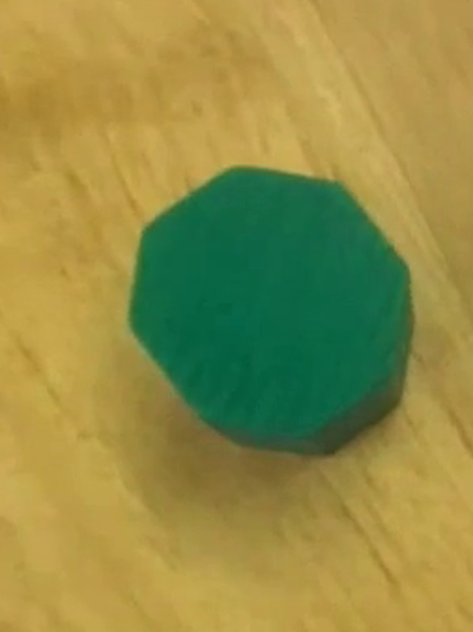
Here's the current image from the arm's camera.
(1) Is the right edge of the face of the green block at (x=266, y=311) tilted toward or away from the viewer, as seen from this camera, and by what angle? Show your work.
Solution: Normal (right, down, forward): x=-0.16, y=-0.17, z=-0.97
Result: Toward by 8°
